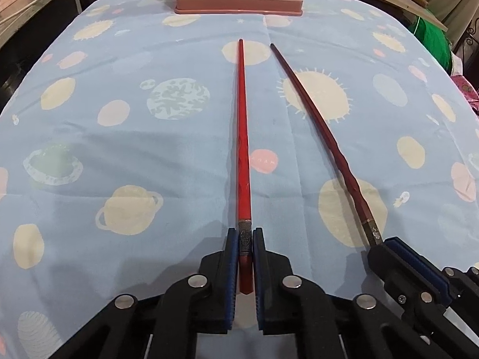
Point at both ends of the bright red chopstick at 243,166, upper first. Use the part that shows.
240,39 and 246,294
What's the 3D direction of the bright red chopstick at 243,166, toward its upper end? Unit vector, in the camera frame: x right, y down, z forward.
x=-0.01, y=-0.87, z=0.50
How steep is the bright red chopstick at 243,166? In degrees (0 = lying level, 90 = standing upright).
3 degrees
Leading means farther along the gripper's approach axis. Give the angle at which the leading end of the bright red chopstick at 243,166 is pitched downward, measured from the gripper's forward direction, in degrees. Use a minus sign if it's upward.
-43
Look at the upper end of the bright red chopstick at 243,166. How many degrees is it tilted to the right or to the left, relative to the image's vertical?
1 degree left
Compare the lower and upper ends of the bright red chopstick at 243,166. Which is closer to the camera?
lower
